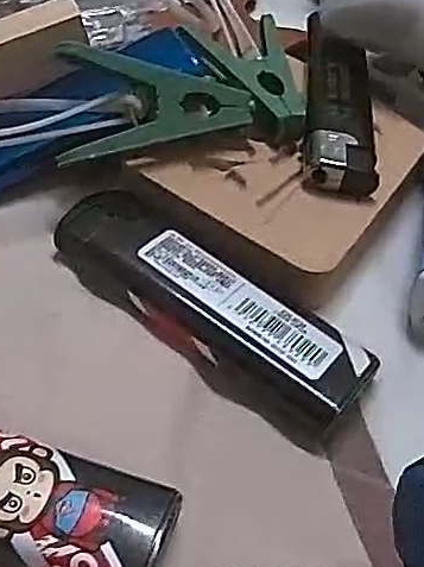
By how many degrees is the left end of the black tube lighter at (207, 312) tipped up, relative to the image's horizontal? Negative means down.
35
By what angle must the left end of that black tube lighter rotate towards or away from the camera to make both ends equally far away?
turn it 17° towards the camera
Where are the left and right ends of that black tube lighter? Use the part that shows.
(65, 212) and (349, 412)
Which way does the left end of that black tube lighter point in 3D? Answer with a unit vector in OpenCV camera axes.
x=-0.79, y=-0.54, z=0.29
